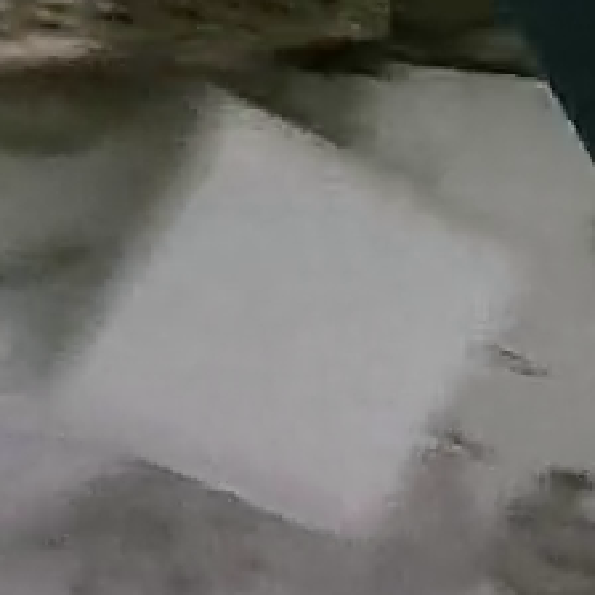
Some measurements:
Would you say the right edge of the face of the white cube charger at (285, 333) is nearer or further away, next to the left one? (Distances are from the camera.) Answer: Further away
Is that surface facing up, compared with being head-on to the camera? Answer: No
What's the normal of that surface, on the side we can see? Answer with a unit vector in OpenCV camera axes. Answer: x=0.26, y=0.27, z=-0.93
